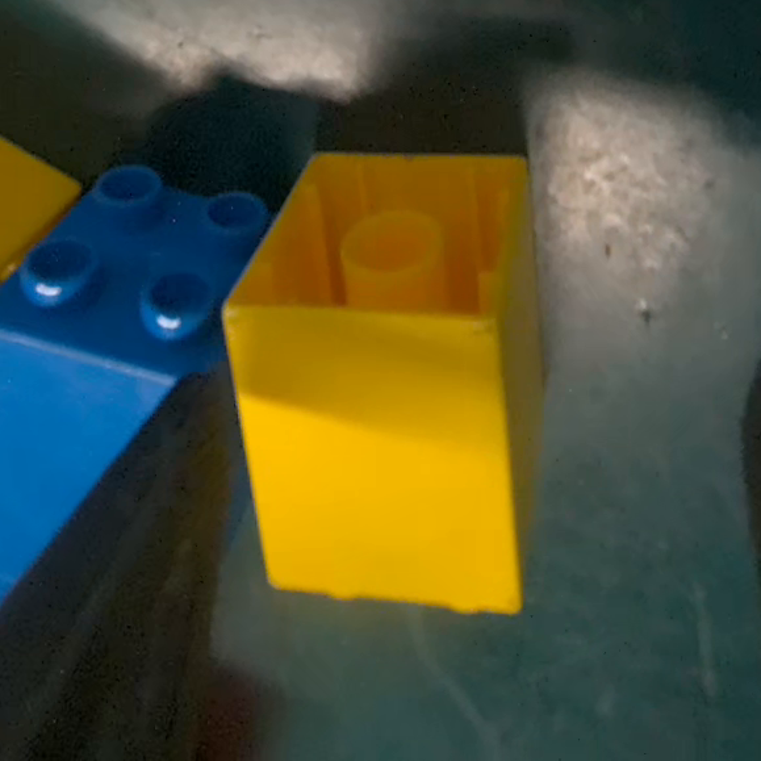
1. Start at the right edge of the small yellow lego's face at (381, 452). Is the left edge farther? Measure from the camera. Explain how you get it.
Normal (right, down, forward): (-0.22, 0.63, -0.75)
Result: yep
